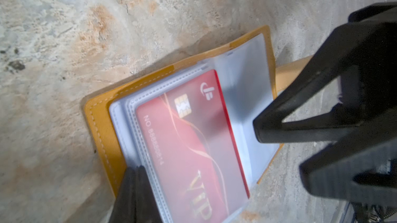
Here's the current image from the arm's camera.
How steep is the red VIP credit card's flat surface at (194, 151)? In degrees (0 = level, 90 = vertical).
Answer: 7°
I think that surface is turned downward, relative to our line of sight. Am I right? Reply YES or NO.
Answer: YES
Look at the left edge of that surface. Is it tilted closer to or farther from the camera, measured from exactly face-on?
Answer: closer to the camera
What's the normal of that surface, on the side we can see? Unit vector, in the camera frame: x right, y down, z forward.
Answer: (0.63, 0.18, -0.76)
